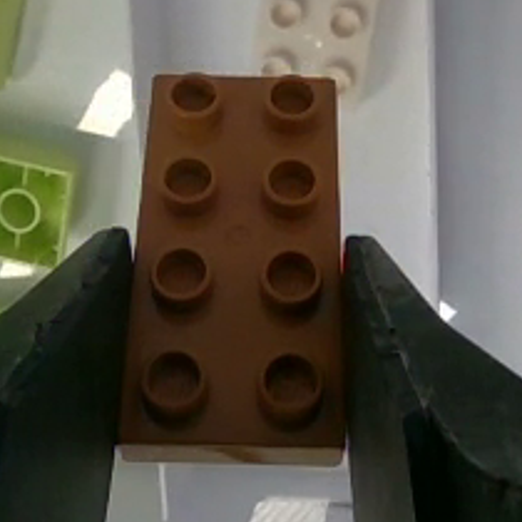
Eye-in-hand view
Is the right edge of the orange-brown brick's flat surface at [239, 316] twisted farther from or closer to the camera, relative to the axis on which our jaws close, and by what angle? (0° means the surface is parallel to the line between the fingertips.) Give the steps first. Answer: Normal (right, down, forward): [0.00, -0.44, -0.90]
Line between the fingertips: [1.00, 0.00, -0.02]
Result: 1 degree farther from the camera.
